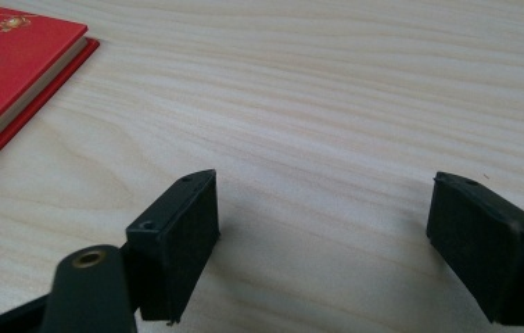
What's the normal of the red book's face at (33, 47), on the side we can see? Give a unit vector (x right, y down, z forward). [-0.07, -0.49, -0.87]
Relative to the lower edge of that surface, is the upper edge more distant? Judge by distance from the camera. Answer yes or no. yes
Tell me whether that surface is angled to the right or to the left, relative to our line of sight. left
